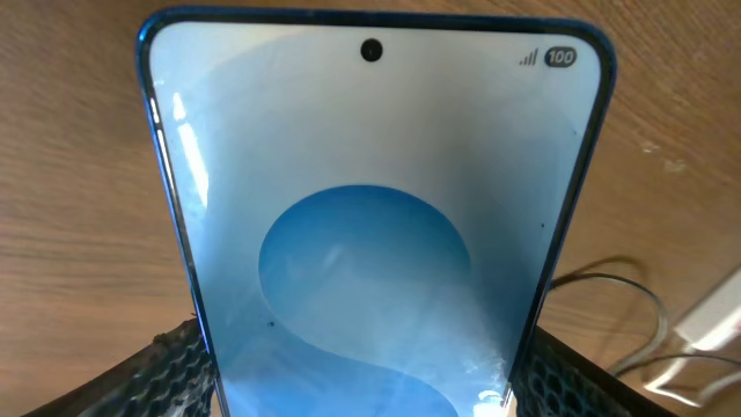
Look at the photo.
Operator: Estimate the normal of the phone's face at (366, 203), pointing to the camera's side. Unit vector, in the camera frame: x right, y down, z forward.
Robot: x=-0.03, y=0.46, z=-0.89
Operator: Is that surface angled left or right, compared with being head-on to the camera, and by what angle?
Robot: 2 deg left
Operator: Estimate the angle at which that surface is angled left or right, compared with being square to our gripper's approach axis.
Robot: 1 deg left
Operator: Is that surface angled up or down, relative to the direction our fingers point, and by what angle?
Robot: 2 deg down
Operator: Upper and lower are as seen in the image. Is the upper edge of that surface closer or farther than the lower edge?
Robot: Closer
